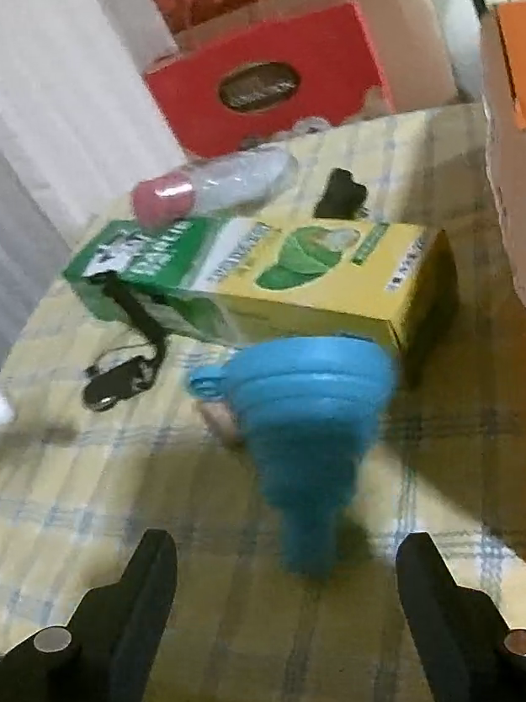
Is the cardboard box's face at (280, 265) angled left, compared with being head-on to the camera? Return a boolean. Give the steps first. Normal (right, down, forward): x=-0.40, y=-0.64, z=-0.66
Result: True
